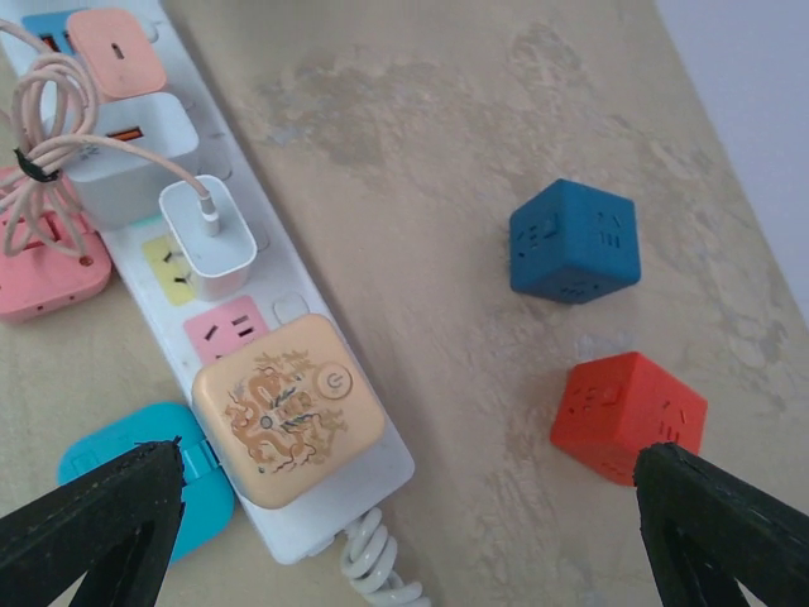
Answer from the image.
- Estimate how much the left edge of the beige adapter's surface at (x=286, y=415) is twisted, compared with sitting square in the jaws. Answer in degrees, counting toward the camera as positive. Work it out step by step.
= Normal (right, down, forward): (0.36, -0.26, -0.90)
Line between the fingertips: (1.00, 0.00, -0.01)
Result: 22
